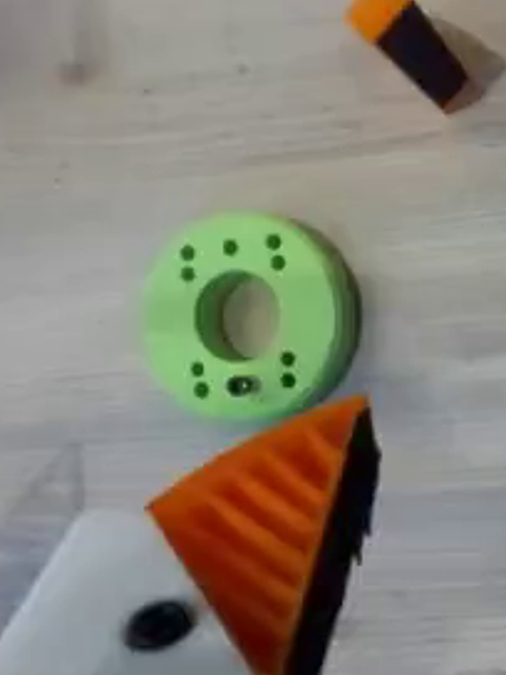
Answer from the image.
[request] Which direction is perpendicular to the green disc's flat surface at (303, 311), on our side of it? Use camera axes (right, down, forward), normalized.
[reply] [-0.46, -0.04, -0.89]
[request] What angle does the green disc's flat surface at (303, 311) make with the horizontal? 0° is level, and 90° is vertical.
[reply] 1 degree
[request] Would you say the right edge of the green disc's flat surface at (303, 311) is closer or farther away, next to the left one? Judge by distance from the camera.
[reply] closer
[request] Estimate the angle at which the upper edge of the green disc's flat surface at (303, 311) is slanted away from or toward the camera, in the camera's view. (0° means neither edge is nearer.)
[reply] 4 degrees away
